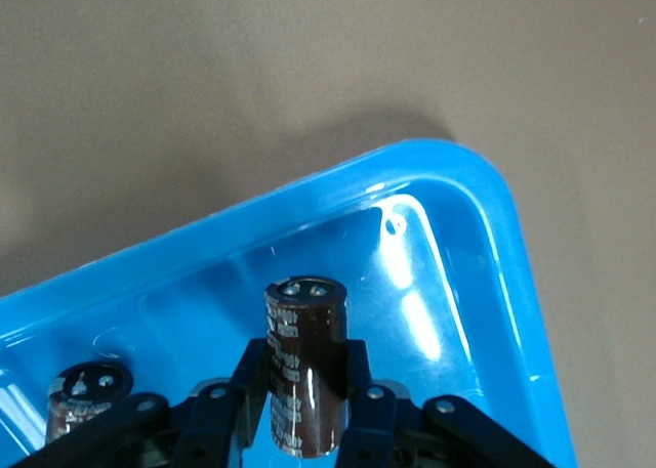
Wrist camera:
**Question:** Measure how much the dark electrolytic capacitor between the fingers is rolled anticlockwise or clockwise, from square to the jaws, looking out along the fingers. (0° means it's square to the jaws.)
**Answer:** 0 degrees

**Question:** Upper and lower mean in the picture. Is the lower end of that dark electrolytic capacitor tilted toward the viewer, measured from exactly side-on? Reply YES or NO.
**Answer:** NO

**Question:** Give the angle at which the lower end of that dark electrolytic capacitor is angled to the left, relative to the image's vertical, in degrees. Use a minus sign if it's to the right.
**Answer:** -2

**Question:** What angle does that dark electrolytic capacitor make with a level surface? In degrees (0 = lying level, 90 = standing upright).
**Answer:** 7 degrees

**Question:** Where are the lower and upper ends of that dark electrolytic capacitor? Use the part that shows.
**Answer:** [309, 457] and [303, 276]

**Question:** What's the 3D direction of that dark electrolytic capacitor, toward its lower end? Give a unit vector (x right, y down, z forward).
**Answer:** (0.02, 0.98, 0.18)

